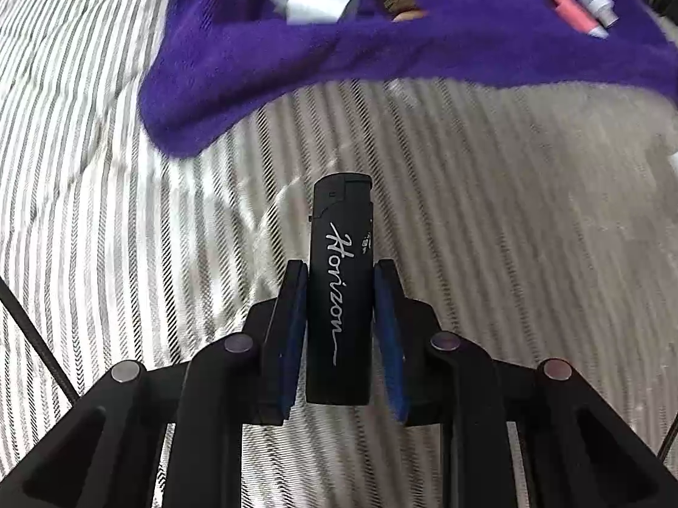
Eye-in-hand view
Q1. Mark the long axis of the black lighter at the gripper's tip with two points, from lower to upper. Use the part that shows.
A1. (335,405) and (344,173)

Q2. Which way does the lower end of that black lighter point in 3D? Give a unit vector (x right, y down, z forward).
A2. x=-0.04, y=0.98, z=-0.19

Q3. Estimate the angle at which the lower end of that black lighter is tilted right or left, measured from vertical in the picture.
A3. left by 2 degrees

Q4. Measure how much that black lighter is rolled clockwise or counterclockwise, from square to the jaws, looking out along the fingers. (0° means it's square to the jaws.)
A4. clockwise by 3 degrees

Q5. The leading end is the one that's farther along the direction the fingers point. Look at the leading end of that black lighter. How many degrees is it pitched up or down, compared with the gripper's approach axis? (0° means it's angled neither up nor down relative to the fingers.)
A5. up by 52 degrees

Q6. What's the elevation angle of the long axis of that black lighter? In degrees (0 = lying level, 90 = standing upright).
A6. 4 degrees

